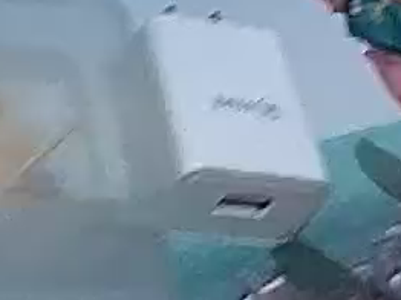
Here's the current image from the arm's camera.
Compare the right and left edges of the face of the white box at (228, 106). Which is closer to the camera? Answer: the left edge
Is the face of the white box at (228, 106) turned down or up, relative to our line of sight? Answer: up
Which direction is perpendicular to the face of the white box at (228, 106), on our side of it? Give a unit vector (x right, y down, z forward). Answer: (0.39, -0.60, -0.69)
